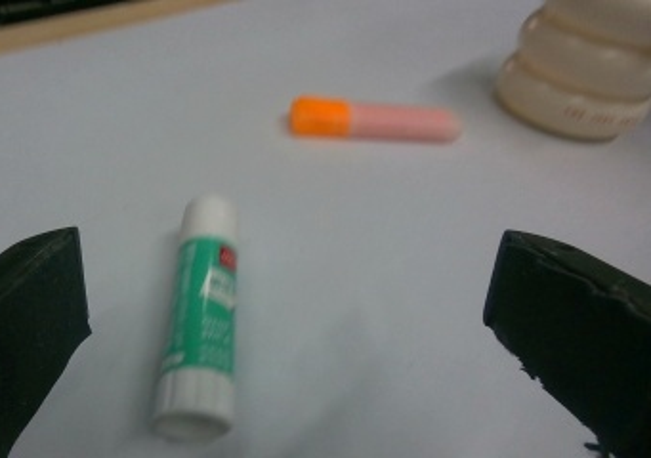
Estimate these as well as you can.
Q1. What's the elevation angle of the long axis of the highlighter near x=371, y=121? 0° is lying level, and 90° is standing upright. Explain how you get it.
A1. Ends: left x=290, y=115; right x=461, y=127
Axis, right to left (right, down, forward): [-0.95, -0.03, -0.32]
Up: [0.22, -0.69, -0.69]
Result: 2°

